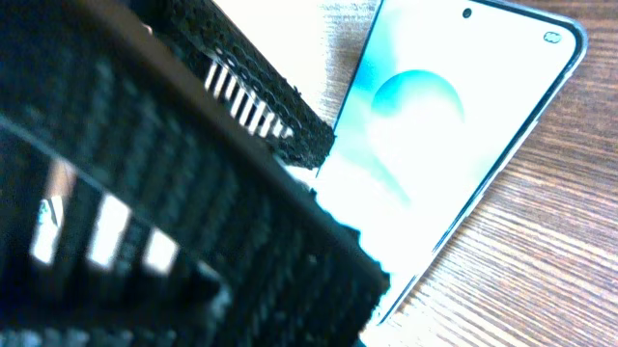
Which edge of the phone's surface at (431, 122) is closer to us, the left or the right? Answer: Right.
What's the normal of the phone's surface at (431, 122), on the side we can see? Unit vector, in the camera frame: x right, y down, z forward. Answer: x=-0.63, y=0.22, z=-0.74
